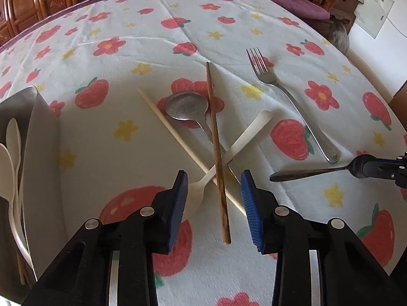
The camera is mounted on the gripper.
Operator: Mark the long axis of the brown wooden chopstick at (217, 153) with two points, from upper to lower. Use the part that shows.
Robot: (207, 62) and (227, 244)
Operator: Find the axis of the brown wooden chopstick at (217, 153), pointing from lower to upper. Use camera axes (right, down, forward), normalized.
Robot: (-0.06, -0.89, 0.45)
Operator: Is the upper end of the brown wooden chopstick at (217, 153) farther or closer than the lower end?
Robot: farther
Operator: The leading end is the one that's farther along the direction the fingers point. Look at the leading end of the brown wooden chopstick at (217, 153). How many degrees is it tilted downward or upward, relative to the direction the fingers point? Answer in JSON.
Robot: {"direction": "up", "degrees": 41}
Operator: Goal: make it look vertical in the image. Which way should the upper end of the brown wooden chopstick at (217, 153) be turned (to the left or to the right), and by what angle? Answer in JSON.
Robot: {"turn": "right", "degrees": 6}
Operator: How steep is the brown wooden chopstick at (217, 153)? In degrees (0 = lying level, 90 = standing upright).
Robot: 1 degree
